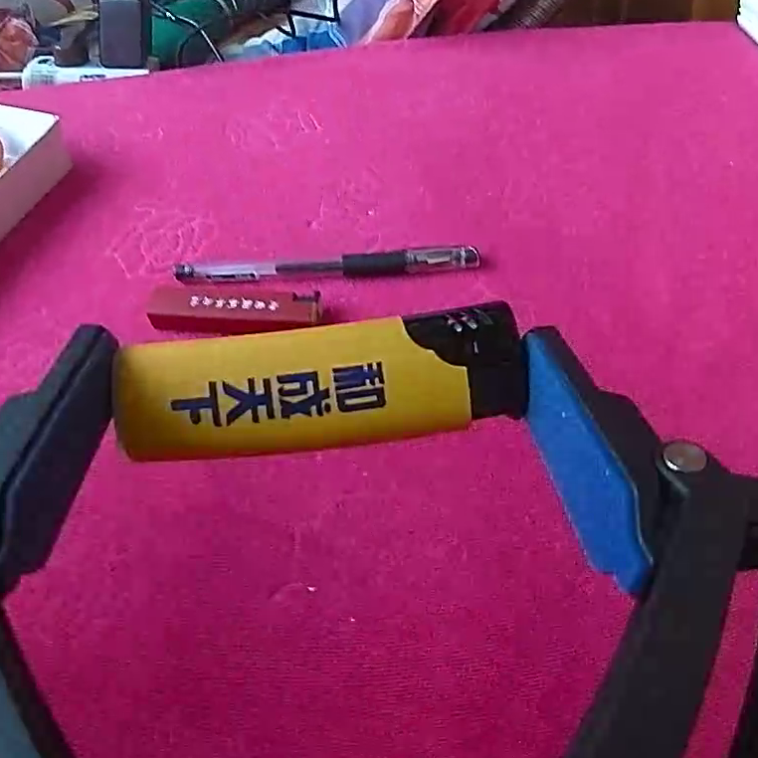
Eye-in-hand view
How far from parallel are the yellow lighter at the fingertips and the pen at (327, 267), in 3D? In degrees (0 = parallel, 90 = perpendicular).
12 degrees
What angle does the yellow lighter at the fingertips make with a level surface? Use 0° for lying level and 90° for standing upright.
2 degrees
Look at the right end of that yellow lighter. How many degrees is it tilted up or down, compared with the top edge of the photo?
8 degrees up
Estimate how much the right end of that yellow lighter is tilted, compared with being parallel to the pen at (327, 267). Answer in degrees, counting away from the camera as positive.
9
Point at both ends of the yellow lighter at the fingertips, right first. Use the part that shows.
(524, 351) and (113, 410)
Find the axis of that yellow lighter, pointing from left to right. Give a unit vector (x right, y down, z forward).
(0.98, -0.16, 0.07)
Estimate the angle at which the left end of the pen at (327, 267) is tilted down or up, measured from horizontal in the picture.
3 degrees down
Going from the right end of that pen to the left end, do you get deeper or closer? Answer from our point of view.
Deeper
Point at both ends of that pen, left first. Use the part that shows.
(174, 274) and (479, 255)
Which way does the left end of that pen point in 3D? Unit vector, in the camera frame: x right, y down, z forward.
(-1.00, 0.04, 0.09)
